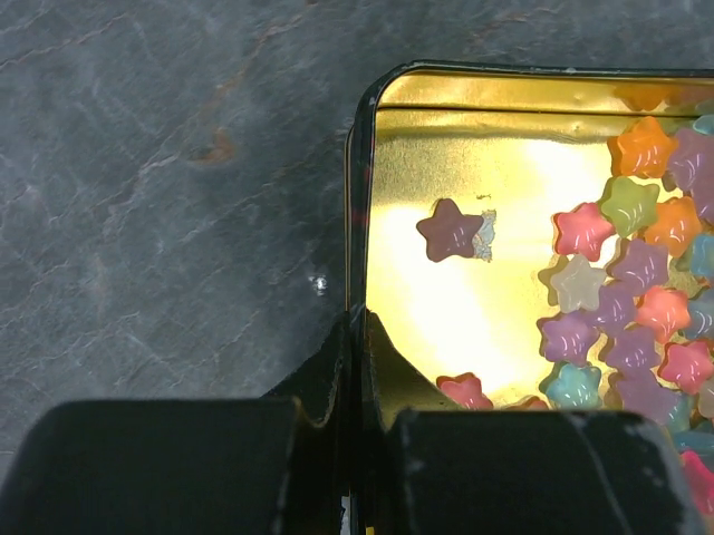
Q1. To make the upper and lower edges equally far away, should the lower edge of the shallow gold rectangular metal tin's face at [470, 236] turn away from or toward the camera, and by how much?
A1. Turn it 1° toward the camera.

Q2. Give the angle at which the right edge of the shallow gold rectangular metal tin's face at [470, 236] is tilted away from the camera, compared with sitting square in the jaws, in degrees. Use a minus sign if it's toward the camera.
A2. 1

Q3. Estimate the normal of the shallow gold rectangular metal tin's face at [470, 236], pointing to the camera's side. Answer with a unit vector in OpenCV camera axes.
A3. x=0.00, y=0.08, z=-1.00

